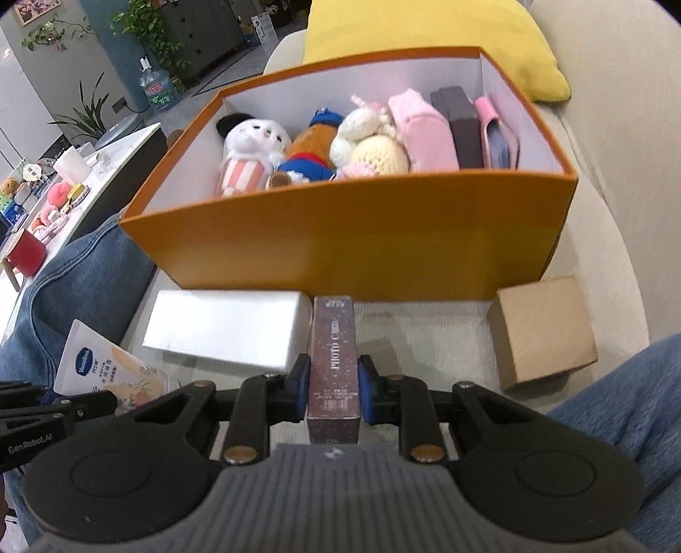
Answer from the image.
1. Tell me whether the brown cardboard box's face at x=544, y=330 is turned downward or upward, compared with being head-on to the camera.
upward
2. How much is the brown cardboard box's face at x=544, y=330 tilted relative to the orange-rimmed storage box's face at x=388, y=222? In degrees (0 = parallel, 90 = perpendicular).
85°
